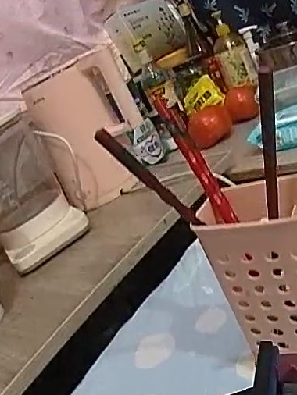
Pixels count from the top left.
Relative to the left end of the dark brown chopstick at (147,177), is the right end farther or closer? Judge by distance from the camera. farther
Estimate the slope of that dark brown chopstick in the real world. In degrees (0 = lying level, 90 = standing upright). 69 deg
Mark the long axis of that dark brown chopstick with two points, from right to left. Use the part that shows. (198,224) and (96,130)
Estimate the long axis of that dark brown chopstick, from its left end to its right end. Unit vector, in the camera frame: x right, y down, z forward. (0.70, 0.61, 0.38)
